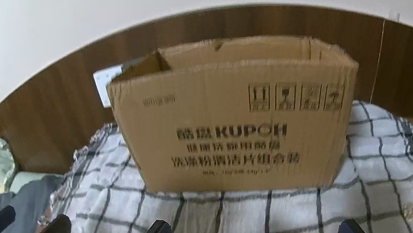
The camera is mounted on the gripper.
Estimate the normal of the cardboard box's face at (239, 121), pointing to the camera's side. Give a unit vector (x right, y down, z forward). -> x=-0.17, y=0.51, z=-0.85
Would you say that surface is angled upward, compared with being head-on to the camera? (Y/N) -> N
